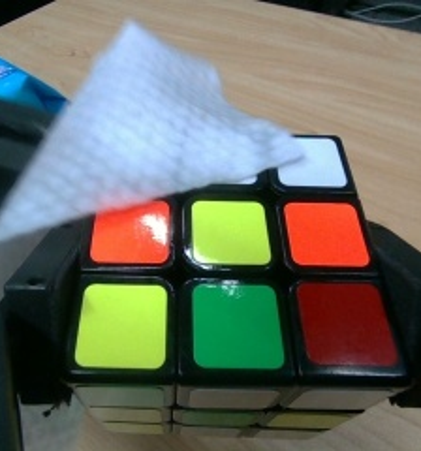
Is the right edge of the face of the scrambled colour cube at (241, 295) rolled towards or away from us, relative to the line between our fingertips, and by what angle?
towards by 2°
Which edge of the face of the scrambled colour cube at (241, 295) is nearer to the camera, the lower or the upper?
lower
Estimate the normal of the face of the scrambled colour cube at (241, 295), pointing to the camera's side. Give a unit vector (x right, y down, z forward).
(0.04, -0.58, -0.81)
